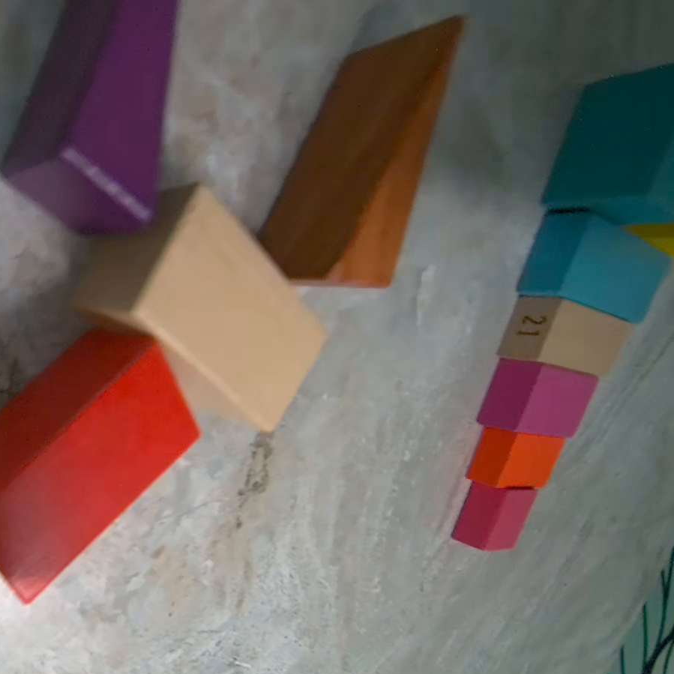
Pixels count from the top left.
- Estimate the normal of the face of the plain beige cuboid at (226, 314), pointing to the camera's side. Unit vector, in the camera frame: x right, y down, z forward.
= [0.82, 0.16, -0.55]
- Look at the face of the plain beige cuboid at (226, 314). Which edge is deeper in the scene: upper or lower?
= the lower edge
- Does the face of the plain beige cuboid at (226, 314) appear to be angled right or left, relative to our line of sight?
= right
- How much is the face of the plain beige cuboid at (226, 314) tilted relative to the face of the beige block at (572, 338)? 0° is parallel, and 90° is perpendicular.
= 0°
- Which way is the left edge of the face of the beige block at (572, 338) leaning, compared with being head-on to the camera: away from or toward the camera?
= toward the camera
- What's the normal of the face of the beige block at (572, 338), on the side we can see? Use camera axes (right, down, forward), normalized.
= [0.81, 0.16, -0.56]
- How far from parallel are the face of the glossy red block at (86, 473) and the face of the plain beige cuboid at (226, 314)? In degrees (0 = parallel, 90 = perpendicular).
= 5°
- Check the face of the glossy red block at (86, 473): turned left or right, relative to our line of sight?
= right
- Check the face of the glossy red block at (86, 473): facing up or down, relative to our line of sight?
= down
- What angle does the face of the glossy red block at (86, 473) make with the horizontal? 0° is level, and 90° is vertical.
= 6°
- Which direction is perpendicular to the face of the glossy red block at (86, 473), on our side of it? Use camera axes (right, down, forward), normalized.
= [0.80, 0.07, -0.59]
